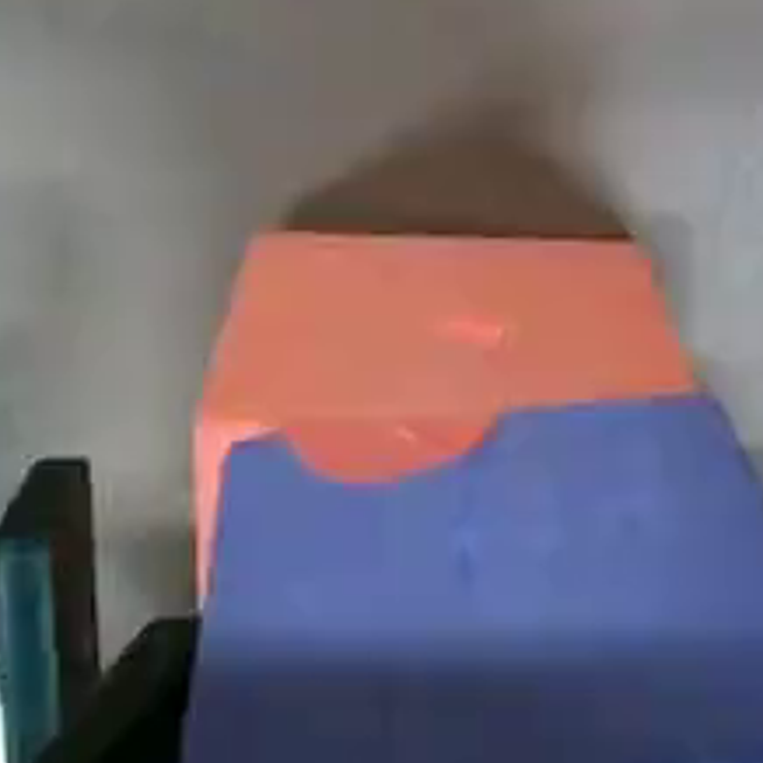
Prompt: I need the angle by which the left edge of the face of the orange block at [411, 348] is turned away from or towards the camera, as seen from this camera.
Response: Towards the camera by 2°

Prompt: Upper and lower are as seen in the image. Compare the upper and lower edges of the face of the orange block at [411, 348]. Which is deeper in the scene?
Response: The upper edge

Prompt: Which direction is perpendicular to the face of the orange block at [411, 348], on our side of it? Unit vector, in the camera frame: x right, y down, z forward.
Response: [0.01, -0.90, -0.43]

